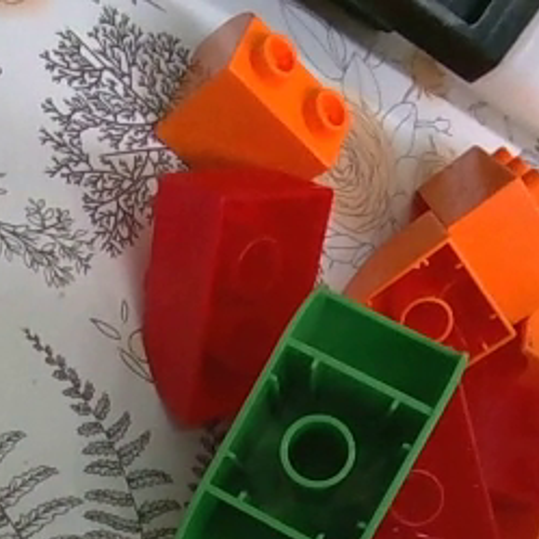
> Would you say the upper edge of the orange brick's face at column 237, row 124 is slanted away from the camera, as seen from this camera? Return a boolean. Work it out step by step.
Normal (right, down, forward): x=-0.34, y=0.69, z=-0.64
Result: False
